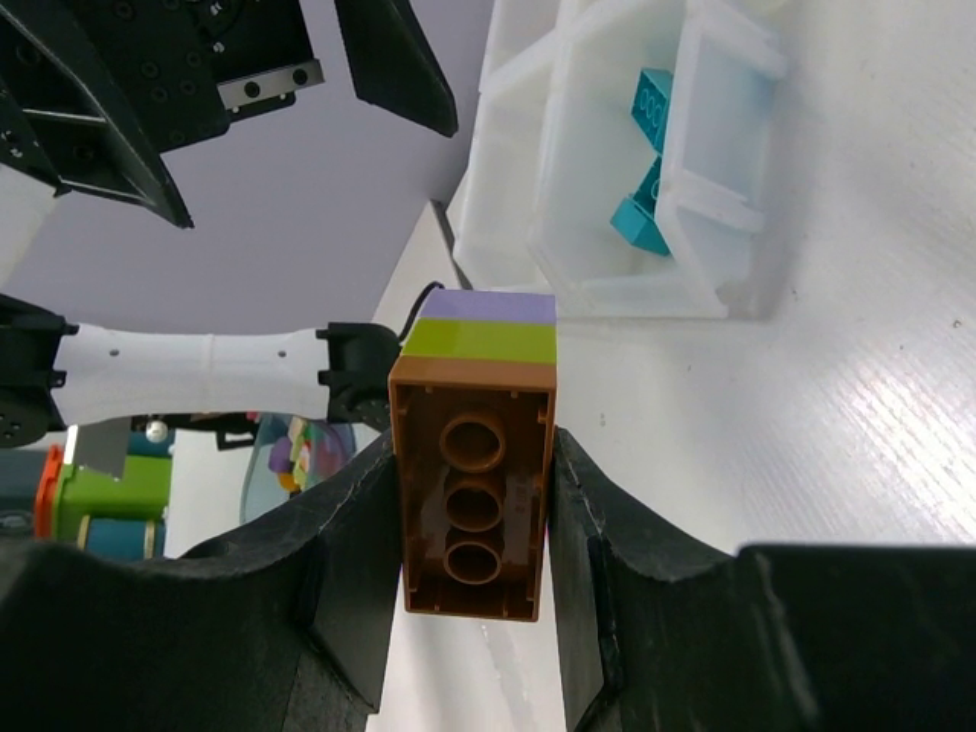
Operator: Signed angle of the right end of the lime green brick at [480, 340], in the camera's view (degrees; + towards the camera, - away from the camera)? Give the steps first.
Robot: Ends: right [556, 344]; left [403, 336]
Axis, left to right (right, down, forward): (1.00, 0.05, -0.08)
Result: 6
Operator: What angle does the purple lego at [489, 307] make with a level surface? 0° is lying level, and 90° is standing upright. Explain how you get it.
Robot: Ends: right [556, 311]; left [421, 303]
Axis, left to right (right, down, forward): (1.00, 0.06, -0.04)
Up: (-0.87, -0.13, -0.48)
Result: 58 degrees.
